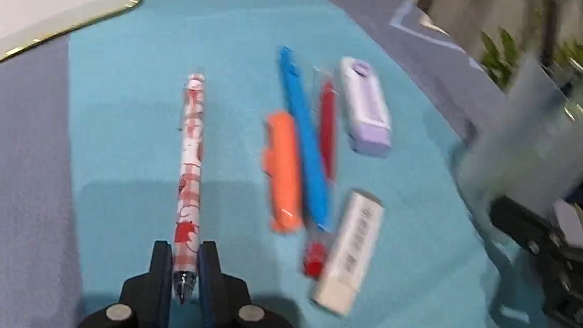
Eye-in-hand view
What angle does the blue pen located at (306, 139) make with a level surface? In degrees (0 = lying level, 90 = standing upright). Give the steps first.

Ends: upper (281, 47); lower (324, 232)
Axis, lower to upper (right, down, forward): (-0.13, -0.77, 0.63)
Up: (0.24, -0.59, -0.77)
Result: 4 degrees

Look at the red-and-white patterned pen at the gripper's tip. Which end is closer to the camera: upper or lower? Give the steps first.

Ends: upper (194, 72); lower (183, 304)
Axis, lower to upper (right, down, forward): (-0.15, -0.80, 0.58)
Result: Lower

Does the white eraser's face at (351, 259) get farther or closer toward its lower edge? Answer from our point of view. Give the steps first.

Normal (right, down, forward): (0.28, -0.54, -0.79)
Result: Closer

